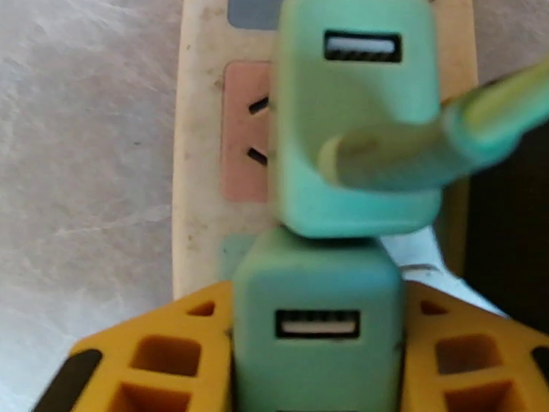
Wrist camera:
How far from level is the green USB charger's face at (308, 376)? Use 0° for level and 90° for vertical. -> 4°.
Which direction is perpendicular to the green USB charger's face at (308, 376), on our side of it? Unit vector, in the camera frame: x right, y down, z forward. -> (-0.08, 0.05, -1.00)
